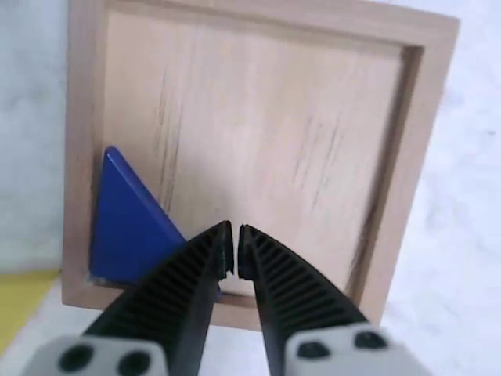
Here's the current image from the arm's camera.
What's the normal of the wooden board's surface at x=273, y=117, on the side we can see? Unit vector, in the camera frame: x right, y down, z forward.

(-0.02, 0.20, -0.98)

